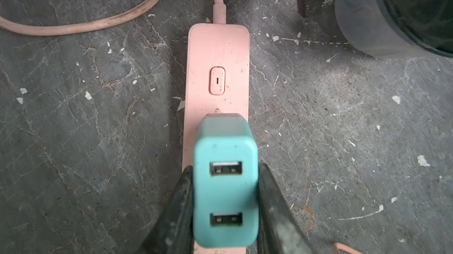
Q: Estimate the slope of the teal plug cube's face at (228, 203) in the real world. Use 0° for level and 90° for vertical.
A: 3°.
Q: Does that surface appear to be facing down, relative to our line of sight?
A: Yes.
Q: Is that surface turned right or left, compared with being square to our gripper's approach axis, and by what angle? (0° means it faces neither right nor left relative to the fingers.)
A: 5° right.
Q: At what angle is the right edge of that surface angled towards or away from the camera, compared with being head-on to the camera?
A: 6° away from the camera.
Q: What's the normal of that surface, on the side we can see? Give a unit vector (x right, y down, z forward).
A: (0.08, 0.21, -0.97)
